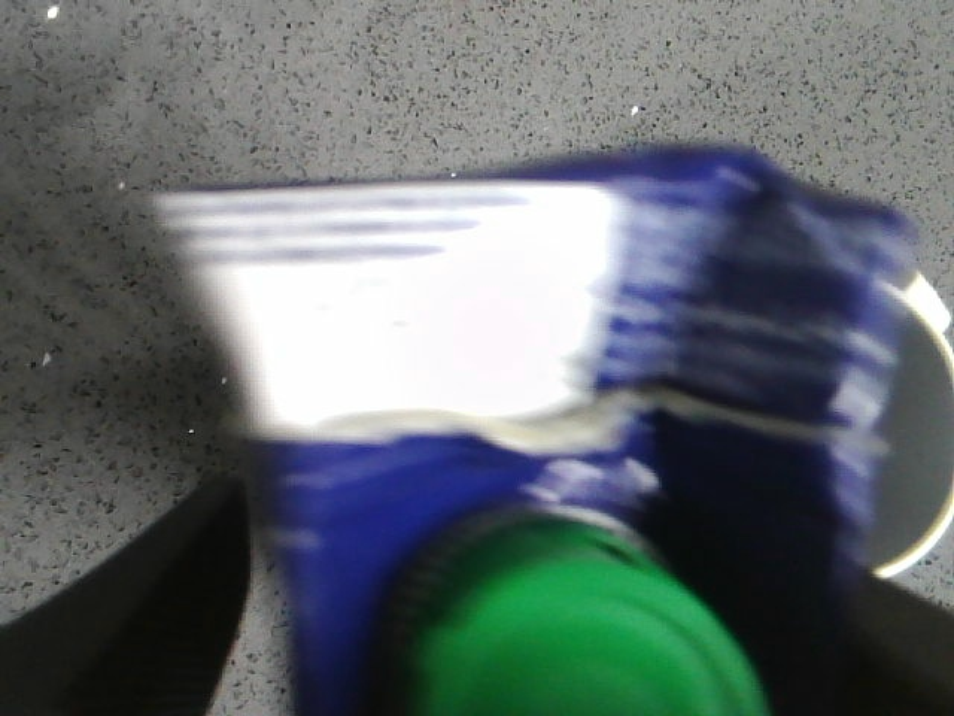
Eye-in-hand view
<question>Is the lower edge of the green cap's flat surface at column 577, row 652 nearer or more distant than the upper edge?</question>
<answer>More distant.</answer>
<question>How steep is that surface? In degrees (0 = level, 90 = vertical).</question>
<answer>21°.</answer>
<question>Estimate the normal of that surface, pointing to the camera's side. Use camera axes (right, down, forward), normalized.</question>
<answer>x=0.06, y=0.22, z=-0.97</answer>
